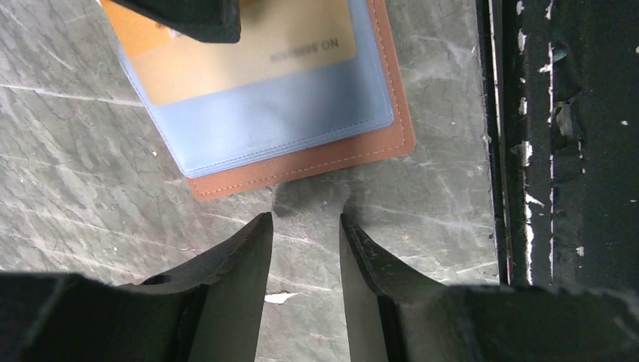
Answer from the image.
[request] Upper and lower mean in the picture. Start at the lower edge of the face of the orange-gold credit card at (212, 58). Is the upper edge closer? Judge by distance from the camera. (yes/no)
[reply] yes
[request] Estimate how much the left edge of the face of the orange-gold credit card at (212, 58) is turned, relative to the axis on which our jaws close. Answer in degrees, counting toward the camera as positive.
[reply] -9
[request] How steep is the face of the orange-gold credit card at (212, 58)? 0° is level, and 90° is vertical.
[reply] 7°
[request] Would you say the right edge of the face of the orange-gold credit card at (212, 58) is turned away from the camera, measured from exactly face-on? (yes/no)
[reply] no
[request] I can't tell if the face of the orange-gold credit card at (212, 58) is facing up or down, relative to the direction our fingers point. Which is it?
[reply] up
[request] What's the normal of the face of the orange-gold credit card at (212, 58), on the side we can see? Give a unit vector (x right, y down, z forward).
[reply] x=-0.16, y=0.51, z=-0.85
